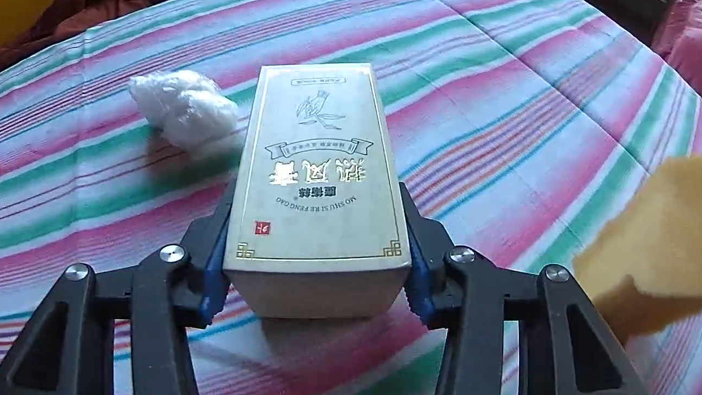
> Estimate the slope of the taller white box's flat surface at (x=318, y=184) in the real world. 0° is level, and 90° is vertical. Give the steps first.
Normal (right, down, forward): (0.03, -0.53, -0.85)
Up: (0.05, -0.51, -0.86)
Result: 1°.
